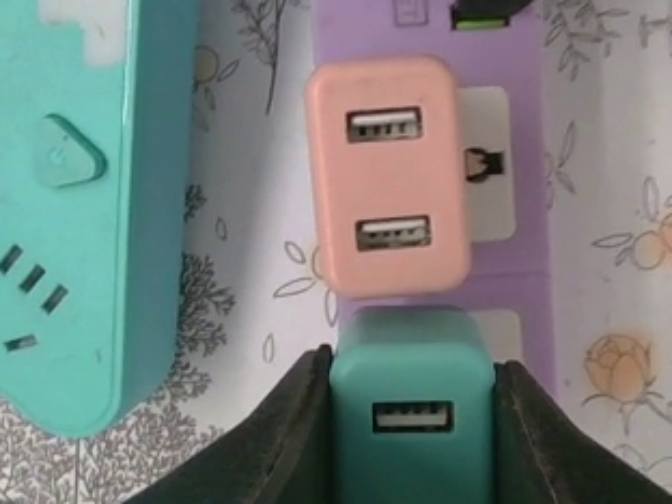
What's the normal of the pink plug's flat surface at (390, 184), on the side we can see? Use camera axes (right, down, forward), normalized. [-0.07, 0.10, -0.99]
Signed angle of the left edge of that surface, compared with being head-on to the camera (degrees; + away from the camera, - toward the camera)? 0
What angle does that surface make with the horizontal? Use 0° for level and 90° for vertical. 1°
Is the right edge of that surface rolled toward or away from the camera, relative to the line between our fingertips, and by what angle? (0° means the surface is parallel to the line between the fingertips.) 2° away from the camera
